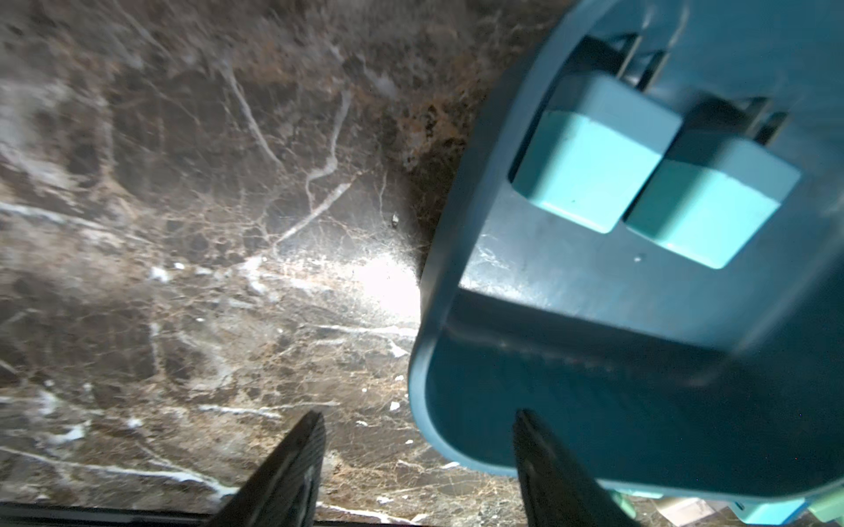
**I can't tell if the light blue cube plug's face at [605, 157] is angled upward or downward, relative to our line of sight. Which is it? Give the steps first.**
Normal (right, down, forward): [0.09, 0.42, -0.90]
Result: Downward.

